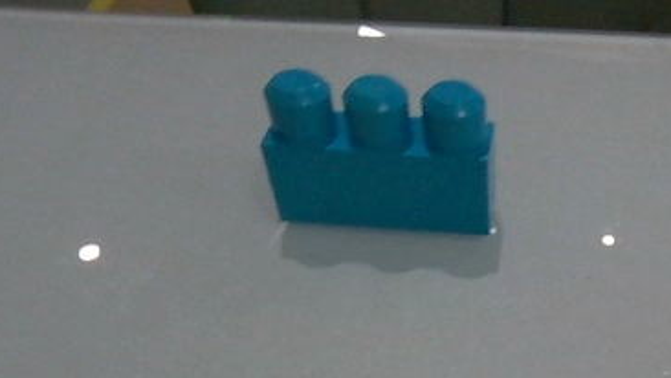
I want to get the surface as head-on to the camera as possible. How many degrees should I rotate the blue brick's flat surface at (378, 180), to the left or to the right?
Turn it 12 degrees right.

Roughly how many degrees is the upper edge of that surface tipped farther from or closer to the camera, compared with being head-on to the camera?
36 degrees closer.

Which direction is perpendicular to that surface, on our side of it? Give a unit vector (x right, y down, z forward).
(-0.20, 0.59, -0.78)

